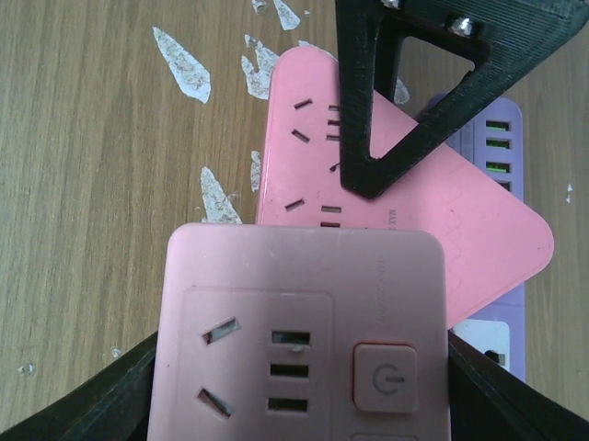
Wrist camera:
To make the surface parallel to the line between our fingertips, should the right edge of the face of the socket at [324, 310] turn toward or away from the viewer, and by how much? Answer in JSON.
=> {"turn": "away", "degrees": 2}
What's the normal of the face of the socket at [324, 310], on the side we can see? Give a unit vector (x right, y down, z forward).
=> (-0.04, -0.19, -0.98)
